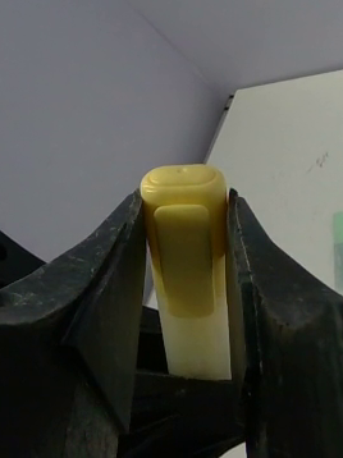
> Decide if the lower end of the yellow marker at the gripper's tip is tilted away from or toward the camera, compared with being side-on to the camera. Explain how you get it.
Ends: lower (x=196, y=381); upper (x=185, y=165)
Axis, upper to lower (right, down, forward): (0.06, 0.78, 0.62)
Result: away from the camera
